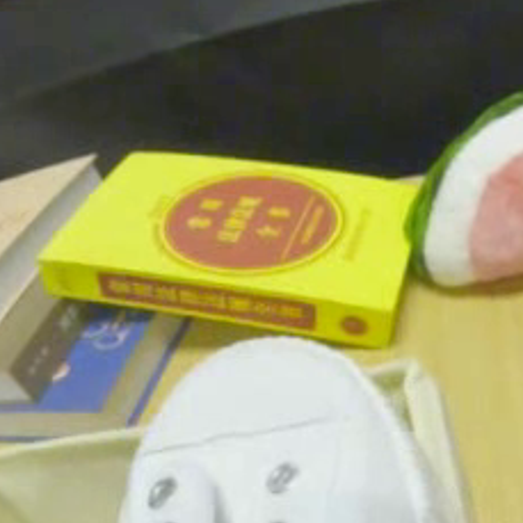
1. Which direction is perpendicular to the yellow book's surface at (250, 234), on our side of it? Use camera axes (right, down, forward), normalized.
[-0.05, -0.75, -0.66]
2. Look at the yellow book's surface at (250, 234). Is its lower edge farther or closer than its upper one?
Closer
